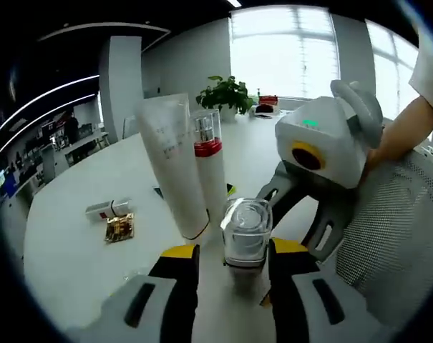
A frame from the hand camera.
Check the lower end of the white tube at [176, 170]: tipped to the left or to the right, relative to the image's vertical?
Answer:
To the right
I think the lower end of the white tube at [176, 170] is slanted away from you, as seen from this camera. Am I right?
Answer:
Yes
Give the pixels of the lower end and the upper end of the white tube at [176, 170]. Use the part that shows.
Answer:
[201, 242] and [160, 95]
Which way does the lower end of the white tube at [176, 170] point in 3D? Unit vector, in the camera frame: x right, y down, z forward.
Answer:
[0.15, 0.88, 0.45]
